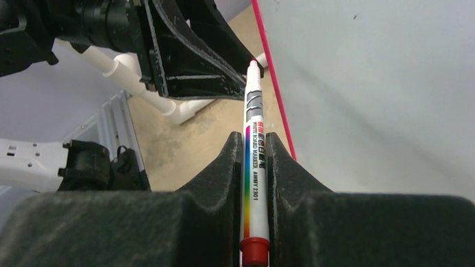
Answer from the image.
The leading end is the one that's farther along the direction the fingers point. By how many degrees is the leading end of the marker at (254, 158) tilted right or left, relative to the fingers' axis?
1 degree left
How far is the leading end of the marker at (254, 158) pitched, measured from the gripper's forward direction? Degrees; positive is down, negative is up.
15
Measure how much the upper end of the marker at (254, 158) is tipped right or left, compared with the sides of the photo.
1 degree left
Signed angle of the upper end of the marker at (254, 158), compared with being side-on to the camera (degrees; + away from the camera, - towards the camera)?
55
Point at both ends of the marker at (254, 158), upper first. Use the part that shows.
(252, 61) and (256, 266)
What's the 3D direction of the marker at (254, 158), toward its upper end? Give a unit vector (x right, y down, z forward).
x=0.03, y=-0.60, z=0.80
